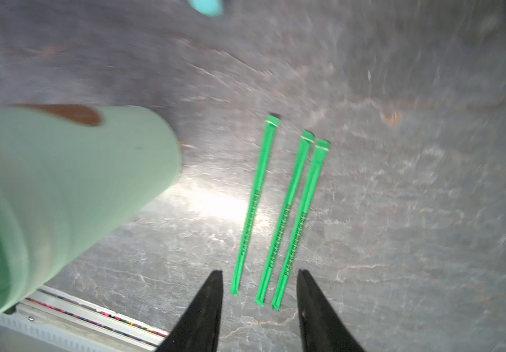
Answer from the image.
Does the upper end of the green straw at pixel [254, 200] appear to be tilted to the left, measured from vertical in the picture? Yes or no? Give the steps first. Ends: upper [273, 116]; lower [232, 294]
Result: no
